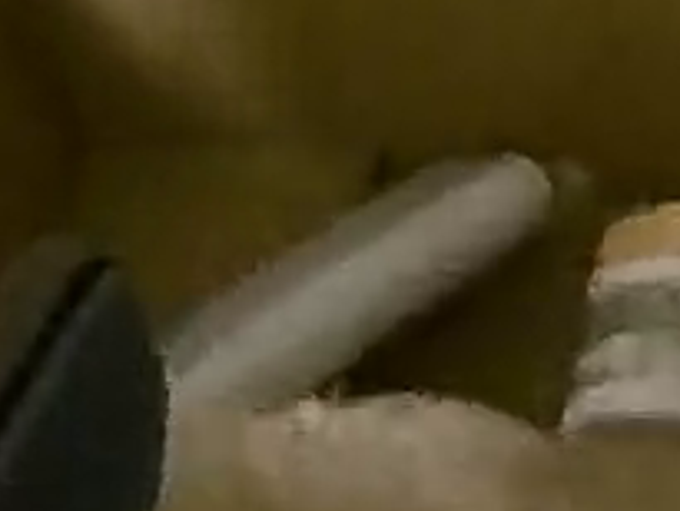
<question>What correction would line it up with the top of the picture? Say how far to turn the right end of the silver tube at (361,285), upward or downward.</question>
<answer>Turn it down by 30 degrees</answer>
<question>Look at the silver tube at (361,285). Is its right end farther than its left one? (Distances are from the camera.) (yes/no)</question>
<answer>Yes</answer>
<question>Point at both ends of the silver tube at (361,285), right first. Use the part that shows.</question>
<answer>(554,172) and (167,395)</answer>
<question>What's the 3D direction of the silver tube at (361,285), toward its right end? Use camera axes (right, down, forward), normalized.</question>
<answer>[0.80, -0.46, 0.38]</answer>
